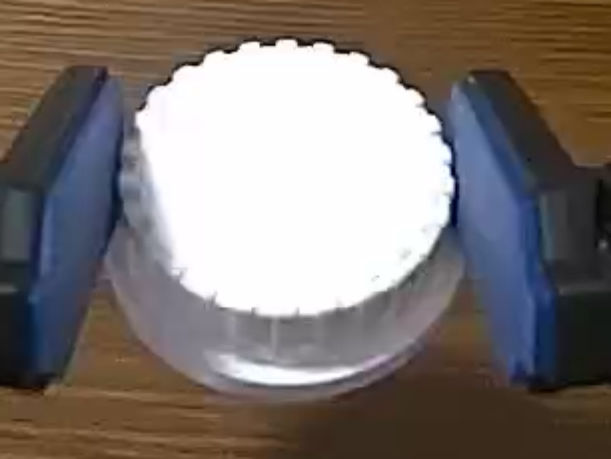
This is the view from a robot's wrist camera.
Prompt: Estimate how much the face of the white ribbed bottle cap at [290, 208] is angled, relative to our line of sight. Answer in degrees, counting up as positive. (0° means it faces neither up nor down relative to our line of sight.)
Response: 27

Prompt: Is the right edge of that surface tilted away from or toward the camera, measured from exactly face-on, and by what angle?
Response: Toward the camera by 2 deg

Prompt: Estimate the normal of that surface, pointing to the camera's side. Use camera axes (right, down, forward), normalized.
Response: [-0.02, -0.45, -0.89]

